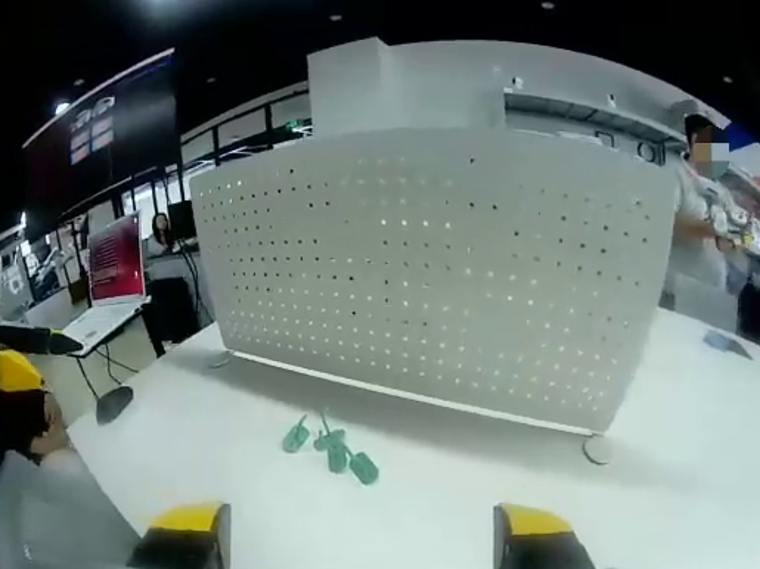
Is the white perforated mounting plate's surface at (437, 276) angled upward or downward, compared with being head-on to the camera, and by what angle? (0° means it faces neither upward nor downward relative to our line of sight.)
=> down by 16 deg
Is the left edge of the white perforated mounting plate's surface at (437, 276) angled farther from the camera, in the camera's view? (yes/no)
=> yes
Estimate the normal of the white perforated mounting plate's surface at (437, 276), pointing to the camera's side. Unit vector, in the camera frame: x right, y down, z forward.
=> (-0.38, 0.31, -0.87)
